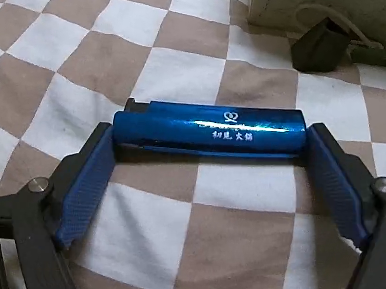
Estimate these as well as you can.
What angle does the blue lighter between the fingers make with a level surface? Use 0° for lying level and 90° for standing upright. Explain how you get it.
Ends: right (x=305, y=137); left (x=113, y=120)
Axis, left to right (right, down, forward): x=1.00, y=0.10, z=-0.02
Up: x=0.08, y=-0.46, z=-0.88
Result: 3 degrees
